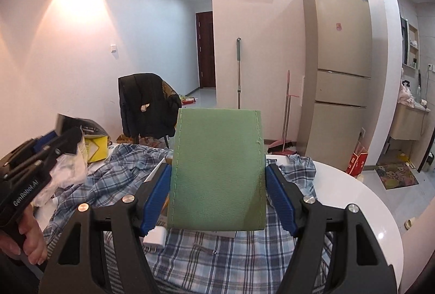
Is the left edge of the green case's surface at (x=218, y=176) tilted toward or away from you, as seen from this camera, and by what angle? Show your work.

Normal (right, down, forward): (-0.03, -0.31, -0.95)
Result: away from me by 2 degrees

